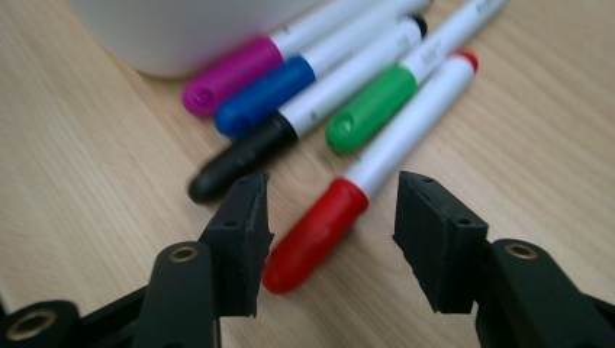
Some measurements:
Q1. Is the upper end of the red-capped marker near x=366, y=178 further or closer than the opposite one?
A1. Further.

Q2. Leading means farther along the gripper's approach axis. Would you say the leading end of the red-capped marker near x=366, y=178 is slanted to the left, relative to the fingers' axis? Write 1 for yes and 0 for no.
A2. 0

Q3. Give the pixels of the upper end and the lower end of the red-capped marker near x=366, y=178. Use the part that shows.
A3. x=473, y=55 and x=268, y=288

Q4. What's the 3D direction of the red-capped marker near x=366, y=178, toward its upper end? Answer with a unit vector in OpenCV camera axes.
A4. [0.66, -0.68, 0.31]

